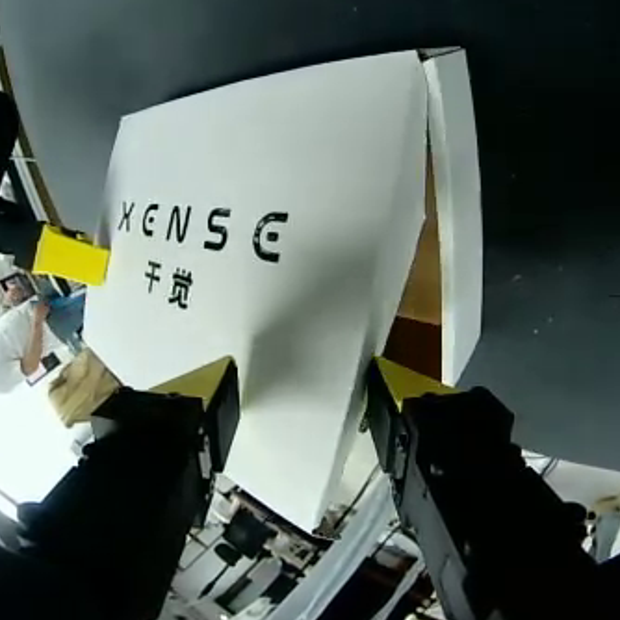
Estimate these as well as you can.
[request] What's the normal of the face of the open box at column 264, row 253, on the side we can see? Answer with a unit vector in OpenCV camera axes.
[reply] x=-0.62, y=0.05, z=-0.78
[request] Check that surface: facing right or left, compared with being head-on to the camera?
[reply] left
